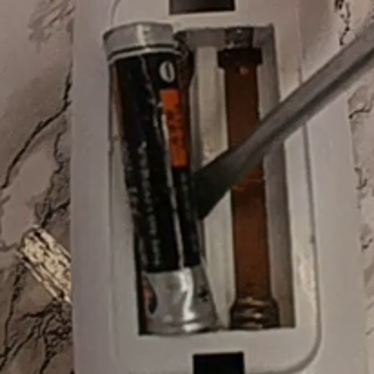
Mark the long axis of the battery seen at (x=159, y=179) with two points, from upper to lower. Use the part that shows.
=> (x=138, y=22) and (x=182, y=335)
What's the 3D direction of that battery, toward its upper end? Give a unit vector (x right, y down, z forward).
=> [-0.15, -0.97, 0.21]
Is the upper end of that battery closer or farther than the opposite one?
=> Farther
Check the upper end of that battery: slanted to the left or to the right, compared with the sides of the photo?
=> Left
